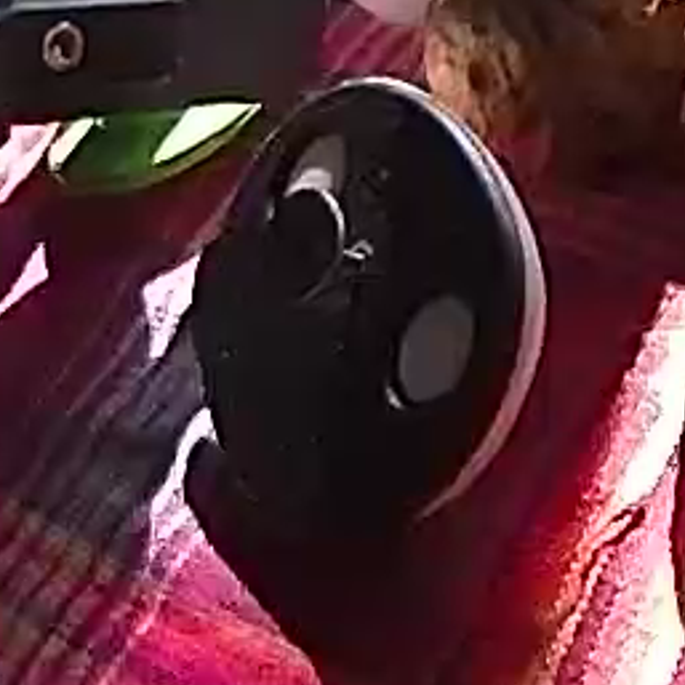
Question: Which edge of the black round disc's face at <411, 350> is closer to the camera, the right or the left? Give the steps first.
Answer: Normal (right, down, forward): [-0.47, 0.00, -0.88]
Result: Right

